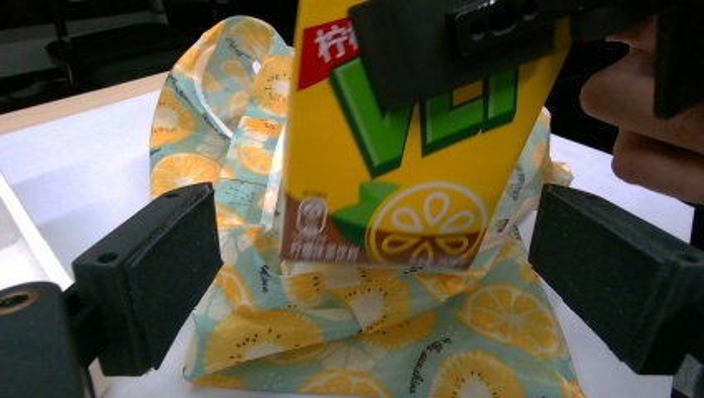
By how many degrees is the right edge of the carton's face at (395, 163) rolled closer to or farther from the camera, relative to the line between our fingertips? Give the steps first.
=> Normal (right, down, forward): [0.05, 0.51, -0.86]
Line between the fingertips: [1.00, 0.00, 0.00]
Result: farther from the camera by 3°
